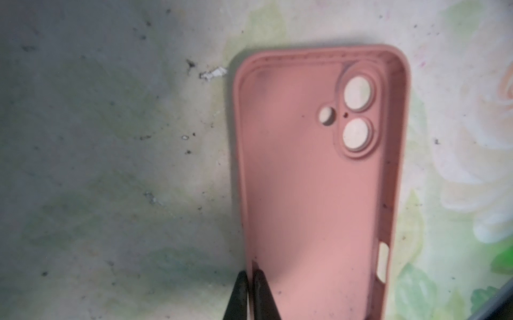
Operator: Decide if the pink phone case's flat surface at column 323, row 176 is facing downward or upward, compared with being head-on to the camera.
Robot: down
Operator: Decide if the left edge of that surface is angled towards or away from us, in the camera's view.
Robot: towards
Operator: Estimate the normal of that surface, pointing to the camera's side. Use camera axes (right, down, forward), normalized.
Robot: x=0.10, y=0.14, z=-0.98
